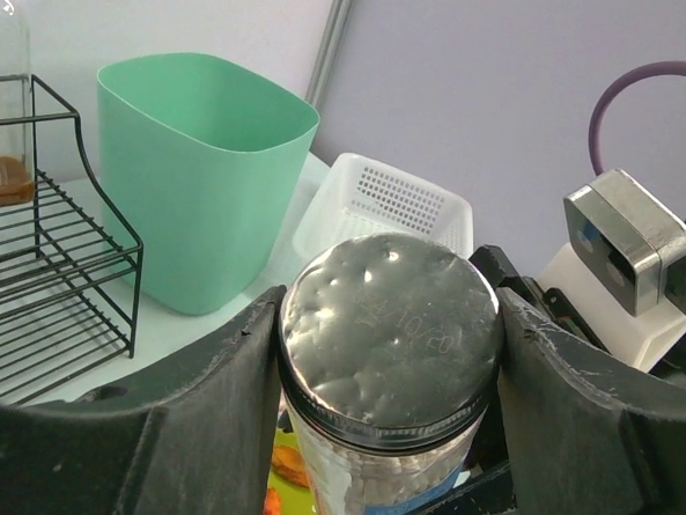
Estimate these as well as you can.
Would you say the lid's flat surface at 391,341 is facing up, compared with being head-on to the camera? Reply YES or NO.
YES
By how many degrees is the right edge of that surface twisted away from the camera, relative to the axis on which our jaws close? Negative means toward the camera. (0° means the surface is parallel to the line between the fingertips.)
3
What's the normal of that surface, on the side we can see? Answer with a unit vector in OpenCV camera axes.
(-0.05, -0.60, -0.80)
